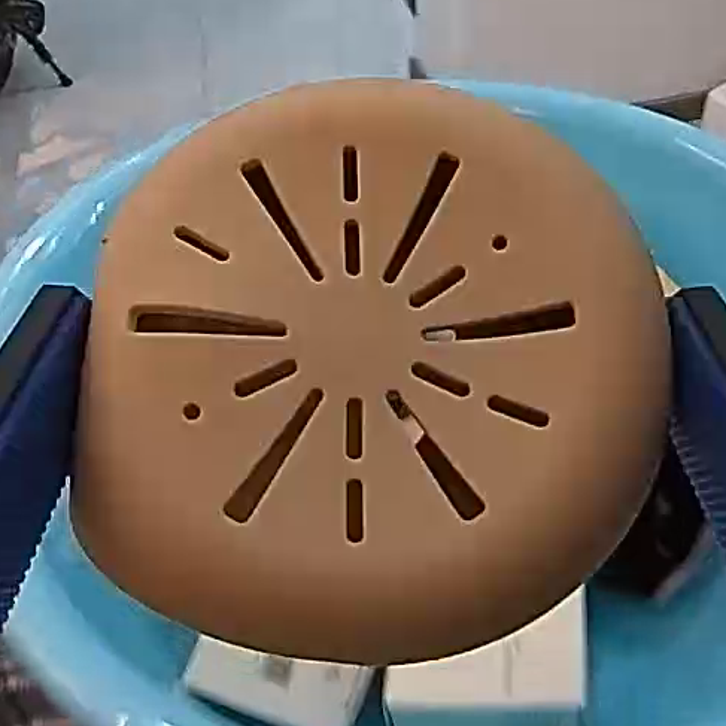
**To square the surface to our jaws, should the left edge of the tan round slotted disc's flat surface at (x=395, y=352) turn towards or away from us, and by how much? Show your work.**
Normal (right, down, forward): [-0.02, -0.33, -0.94]
Line between the fingertips: [1.00, 0.00, 0.00]
Result: Turn it 1 deg towards us

